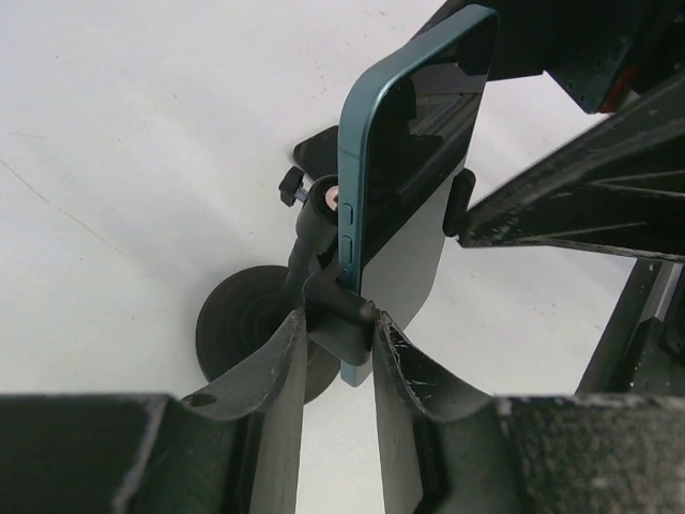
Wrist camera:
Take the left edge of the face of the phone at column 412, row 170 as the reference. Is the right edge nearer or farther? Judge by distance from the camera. farther
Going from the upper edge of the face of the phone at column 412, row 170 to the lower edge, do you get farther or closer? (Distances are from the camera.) farther
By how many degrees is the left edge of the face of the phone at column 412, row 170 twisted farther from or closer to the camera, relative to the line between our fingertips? closer to the camera by 53°
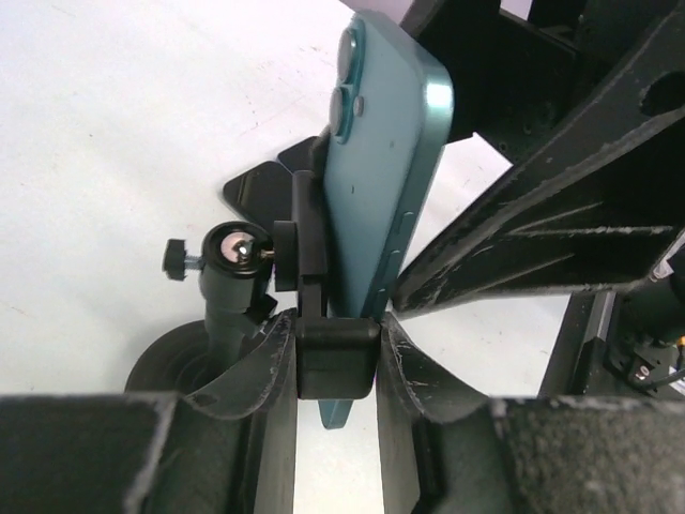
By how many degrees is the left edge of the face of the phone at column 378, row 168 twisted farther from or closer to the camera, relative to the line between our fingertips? farther from the camera by 71°
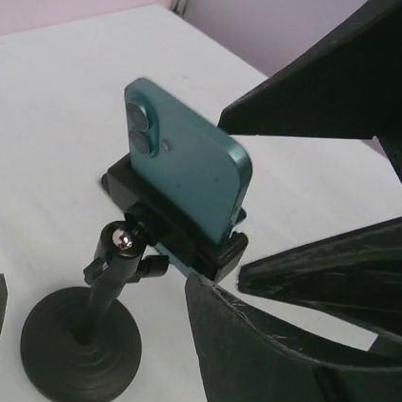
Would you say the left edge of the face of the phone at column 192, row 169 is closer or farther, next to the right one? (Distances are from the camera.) farther
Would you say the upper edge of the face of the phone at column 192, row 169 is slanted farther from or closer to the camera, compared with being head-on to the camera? closer to the camera
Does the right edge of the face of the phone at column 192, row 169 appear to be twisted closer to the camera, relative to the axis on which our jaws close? yep
